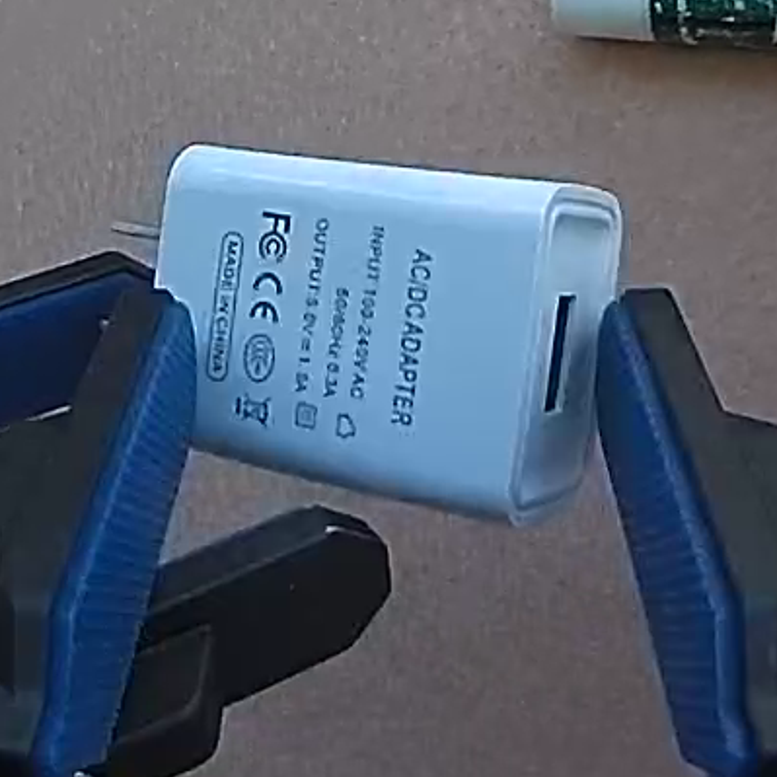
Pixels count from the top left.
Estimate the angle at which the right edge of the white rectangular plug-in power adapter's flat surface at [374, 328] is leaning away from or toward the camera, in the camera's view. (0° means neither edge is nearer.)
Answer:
28° toward the camera.
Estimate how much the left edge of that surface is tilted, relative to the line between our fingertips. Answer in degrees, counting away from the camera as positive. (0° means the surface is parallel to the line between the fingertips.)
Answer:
27
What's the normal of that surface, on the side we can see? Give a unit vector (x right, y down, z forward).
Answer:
(-0.46, 0.04, -0.89)
